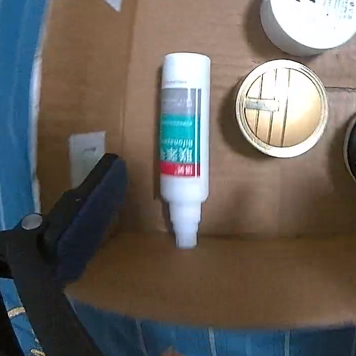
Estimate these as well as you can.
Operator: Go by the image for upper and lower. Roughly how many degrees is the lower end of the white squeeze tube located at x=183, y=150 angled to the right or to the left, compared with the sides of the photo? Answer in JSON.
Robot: {"direction": "none", "degrees": 0}
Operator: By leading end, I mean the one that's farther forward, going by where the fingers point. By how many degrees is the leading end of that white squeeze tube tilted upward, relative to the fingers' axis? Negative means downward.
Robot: 67
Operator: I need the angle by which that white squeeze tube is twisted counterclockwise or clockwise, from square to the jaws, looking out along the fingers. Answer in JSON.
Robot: {"direction": "none", "degrees": 0}
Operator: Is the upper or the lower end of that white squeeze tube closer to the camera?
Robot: the upper end
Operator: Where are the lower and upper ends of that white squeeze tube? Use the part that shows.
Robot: x=185, y=248 and x=185, y=52
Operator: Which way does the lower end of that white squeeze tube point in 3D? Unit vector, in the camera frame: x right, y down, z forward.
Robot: (0.00, 0.97, 0.24)
